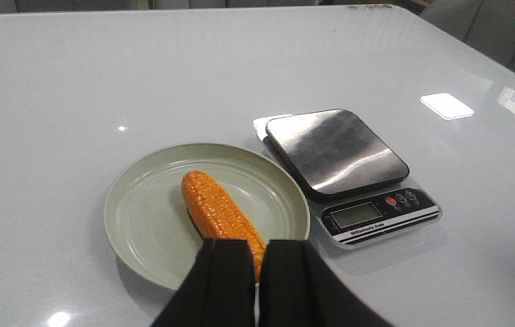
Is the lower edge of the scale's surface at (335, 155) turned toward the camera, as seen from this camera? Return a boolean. true
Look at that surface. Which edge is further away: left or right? right
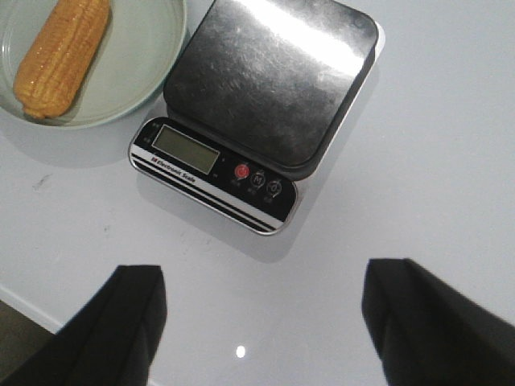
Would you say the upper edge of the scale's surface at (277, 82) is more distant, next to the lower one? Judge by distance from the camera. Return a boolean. true
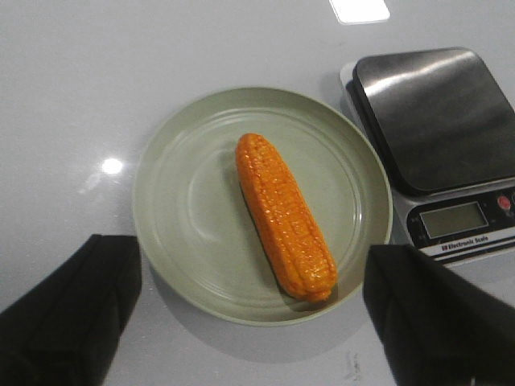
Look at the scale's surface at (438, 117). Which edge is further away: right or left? right
